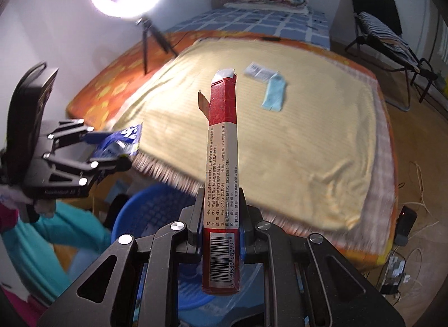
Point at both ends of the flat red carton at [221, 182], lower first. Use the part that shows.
[219, 294] and [223, 68]
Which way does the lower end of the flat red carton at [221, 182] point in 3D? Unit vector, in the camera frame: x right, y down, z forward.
[-0.02, 0.94, -0.33]
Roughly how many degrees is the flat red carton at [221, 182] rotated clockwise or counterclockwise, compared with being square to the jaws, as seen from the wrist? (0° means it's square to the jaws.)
clockwise by 2°
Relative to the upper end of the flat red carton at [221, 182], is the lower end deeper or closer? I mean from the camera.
closer
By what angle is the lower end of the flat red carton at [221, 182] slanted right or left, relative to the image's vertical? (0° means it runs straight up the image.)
left by 1°
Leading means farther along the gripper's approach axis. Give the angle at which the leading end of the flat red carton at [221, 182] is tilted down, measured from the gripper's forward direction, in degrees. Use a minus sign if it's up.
-51
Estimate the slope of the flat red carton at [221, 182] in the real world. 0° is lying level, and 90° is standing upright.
8°
